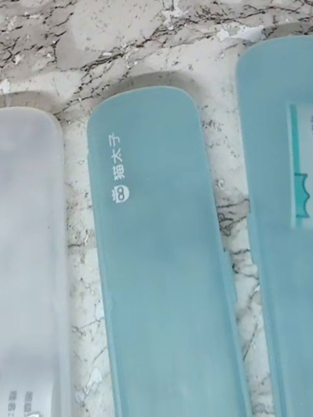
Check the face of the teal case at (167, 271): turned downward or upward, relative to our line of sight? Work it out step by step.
Normal (right, down, forward): (-0.04, 0.24, -0.97)
Result: Downward
